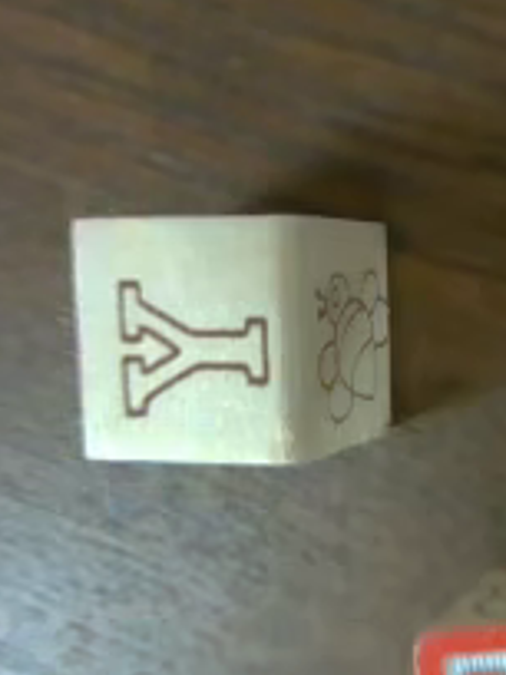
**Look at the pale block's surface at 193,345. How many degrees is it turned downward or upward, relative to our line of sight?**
downward by 5 degrees

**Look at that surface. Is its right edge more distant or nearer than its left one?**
nearer

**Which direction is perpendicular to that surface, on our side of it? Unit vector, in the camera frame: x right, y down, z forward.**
x=-0.52, y=0.06, z=-0.85

